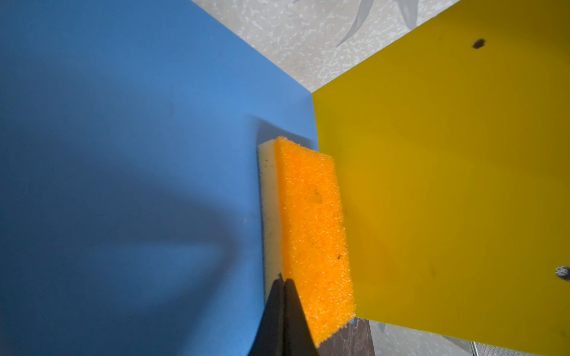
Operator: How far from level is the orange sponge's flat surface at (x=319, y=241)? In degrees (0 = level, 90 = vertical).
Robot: 0 deg
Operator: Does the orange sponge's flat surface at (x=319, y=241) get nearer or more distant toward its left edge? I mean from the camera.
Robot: nearer
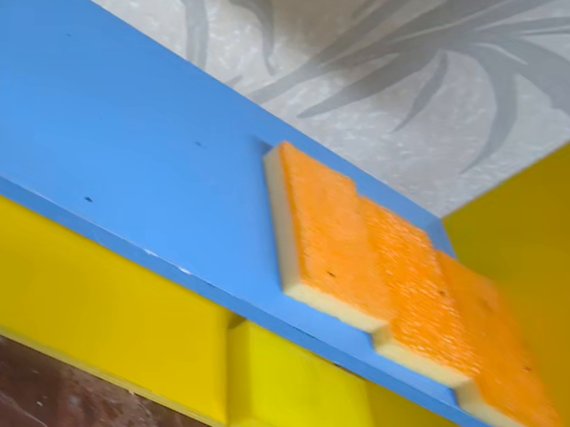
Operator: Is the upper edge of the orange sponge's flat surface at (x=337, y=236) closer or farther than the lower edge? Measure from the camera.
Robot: farther
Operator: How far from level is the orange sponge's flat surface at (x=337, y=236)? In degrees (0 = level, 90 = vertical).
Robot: 2 deg
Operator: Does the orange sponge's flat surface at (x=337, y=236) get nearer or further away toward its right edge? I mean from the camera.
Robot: further away
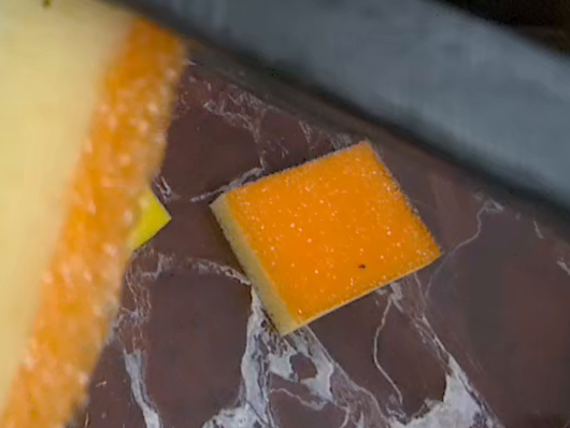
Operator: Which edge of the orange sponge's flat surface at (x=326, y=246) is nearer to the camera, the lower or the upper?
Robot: lower
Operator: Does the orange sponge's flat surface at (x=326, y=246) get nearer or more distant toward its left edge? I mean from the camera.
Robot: nearer
